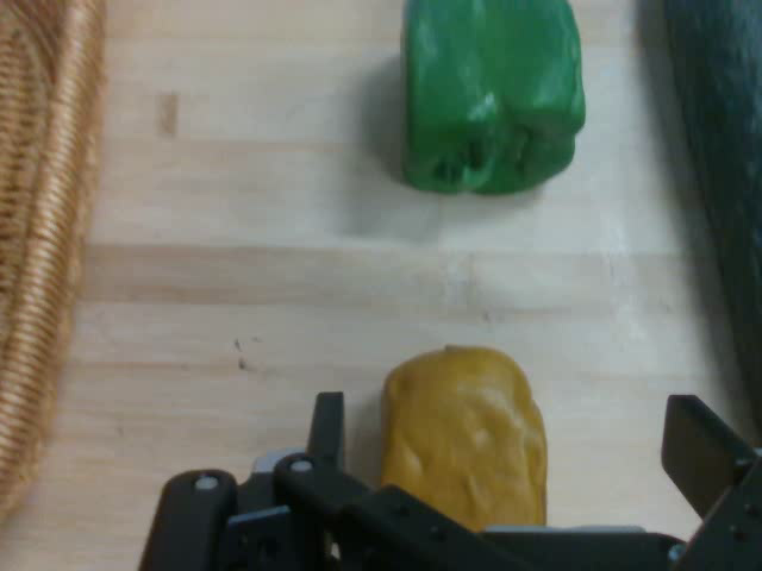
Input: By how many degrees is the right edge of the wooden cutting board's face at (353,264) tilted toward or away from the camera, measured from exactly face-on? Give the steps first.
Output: Normal (right, down, forward): x=-0.02, y=-0.29, z=-0.96
Result: Toward by 3°.
